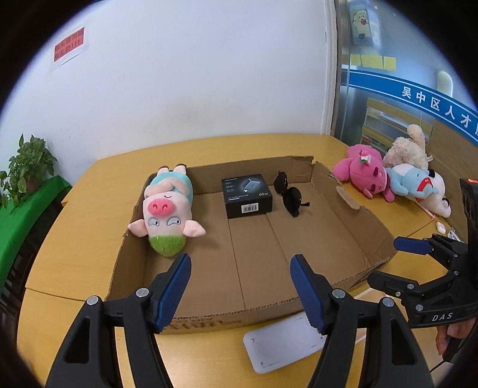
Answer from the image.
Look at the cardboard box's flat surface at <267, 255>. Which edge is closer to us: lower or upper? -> Lower.
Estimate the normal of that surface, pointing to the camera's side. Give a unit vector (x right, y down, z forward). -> (-0.01, -0.82, -0.58)
